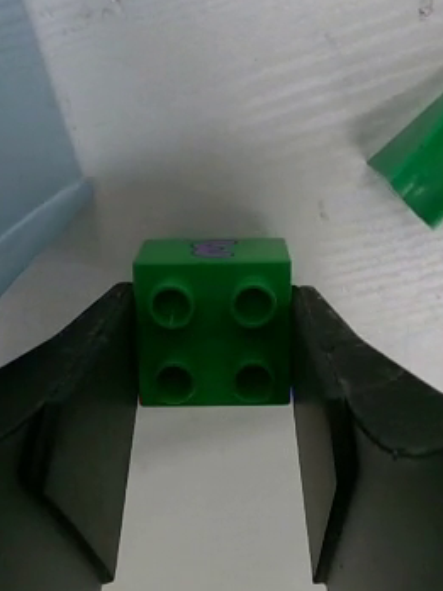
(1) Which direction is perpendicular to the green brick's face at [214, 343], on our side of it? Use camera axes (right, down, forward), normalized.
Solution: (0.00, 0.33, -0.95)
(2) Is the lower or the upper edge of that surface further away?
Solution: lower
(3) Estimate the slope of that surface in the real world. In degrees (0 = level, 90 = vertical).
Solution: 1 degree
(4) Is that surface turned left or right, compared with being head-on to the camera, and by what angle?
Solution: 0 degrees
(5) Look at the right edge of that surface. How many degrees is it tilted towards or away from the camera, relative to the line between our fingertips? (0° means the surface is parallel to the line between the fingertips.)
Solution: 2 degrees away
